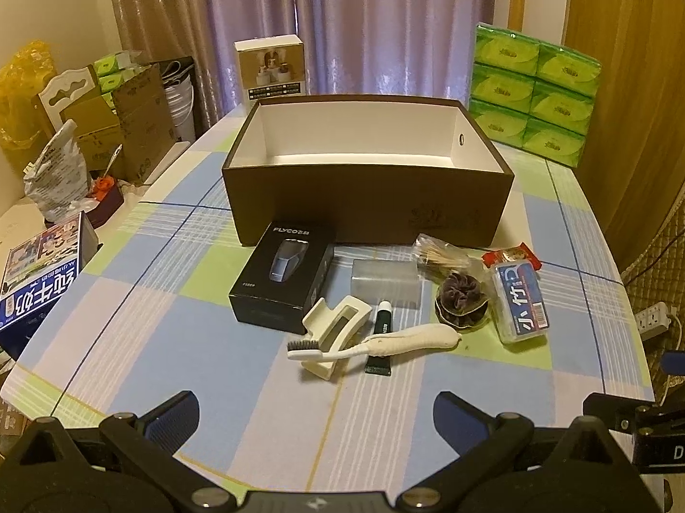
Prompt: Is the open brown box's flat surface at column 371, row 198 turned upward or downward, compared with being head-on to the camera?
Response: down

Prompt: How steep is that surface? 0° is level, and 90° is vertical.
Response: 89°

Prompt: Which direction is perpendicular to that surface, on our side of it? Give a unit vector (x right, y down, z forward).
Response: x=0.00, y=0.71, z=-0.71

